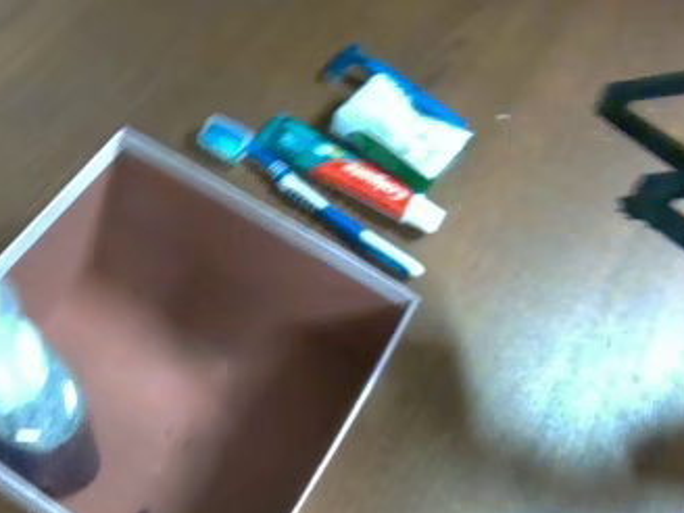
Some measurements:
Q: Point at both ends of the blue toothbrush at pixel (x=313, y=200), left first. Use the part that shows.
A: (x=206, y=120) and (x=418, y=279)
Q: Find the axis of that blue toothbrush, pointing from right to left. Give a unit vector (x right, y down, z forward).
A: (-0.78, -0.60, 0.17)
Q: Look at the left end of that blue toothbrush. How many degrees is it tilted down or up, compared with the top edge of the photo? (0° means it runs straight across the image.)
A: Up by 37°.
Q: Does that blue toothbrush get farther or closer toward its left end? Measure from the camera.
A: Farther.
